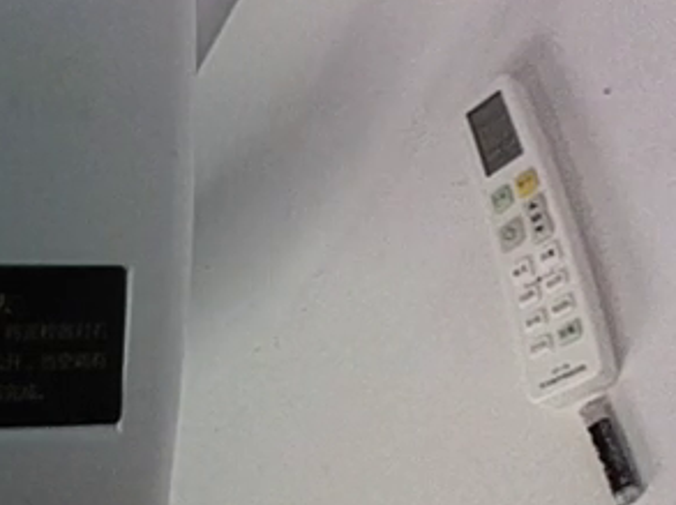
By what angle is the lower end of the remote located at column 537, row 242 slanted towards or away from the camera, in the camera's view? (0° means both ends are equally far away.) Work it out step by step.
Ends: lower column 574, row 405; upper column 485, row 84
Axis, upper to lower (right, down, forward): (0.13, 0.84, -0.52)
Result: 30° towards

